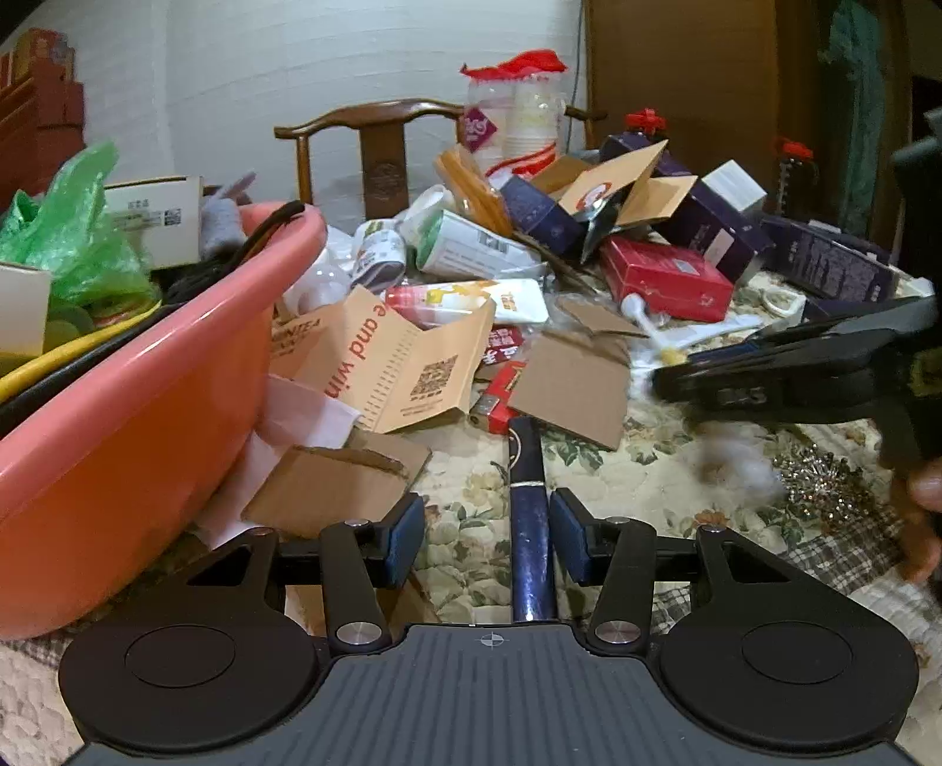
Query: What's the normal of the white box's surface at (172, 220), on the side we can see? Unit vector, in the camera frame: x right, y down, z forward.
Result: x=0.72, y=0.15, z=-0.68
